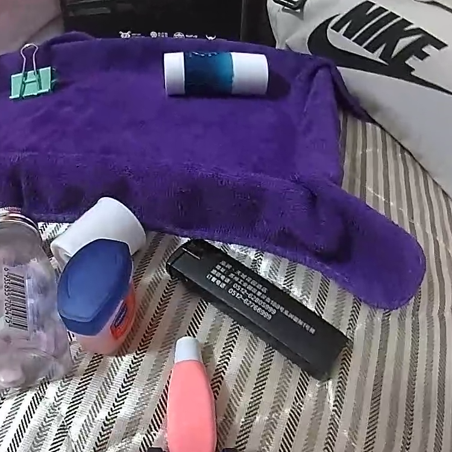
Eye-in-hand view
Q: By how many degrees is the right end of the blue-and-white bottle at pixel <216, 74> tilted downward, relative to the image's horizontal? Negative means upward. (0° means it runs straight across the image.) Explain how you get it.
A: Ends: right <269, 76>; left <163, 76>
Result: 0
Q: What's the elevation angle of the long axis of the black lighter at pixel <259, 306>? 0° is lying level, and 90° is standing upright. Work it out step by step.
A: Ends: right <340, 367>; left <174, 248>
Axis, left to right (right, down, forward): x=0.78, y=0.48, z=-0.40
Up: x=0.07, y=-0.72, z=-0.69
Result: 1°
